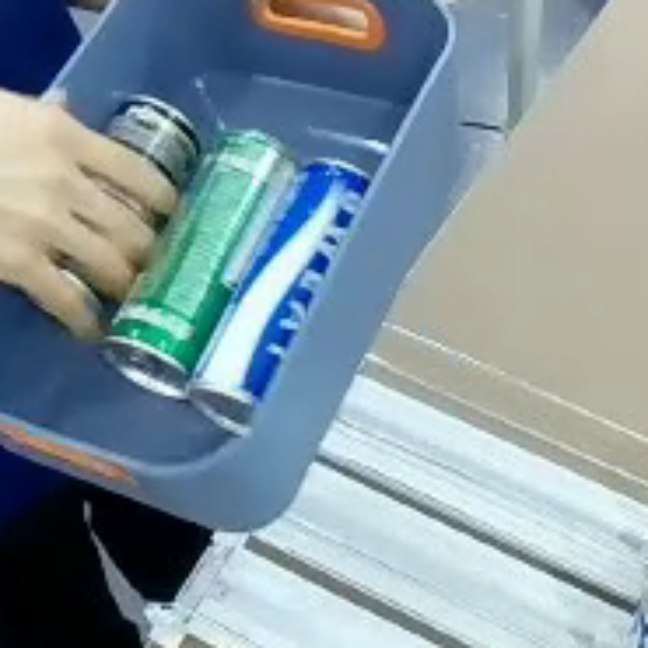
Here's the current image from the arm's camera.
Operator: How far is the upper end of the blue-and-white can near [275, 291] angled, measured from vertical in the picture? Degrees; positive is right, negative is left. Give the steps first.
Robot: Ends: upper [343, 163]; lower [209, 420]
Result: 27
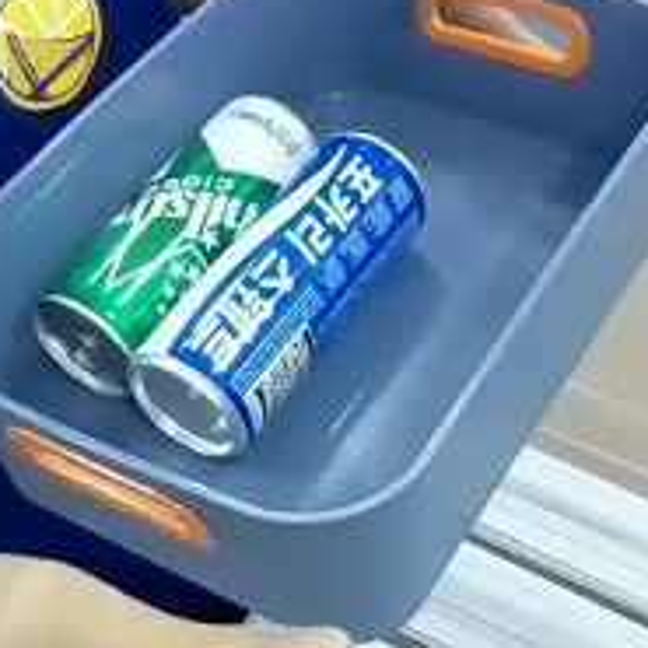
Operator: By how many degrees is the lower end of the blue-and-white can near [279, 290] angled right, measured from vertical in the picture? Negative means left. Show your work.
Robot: Ends: lower [165, 433]; upper [397, 150]
Result: -39
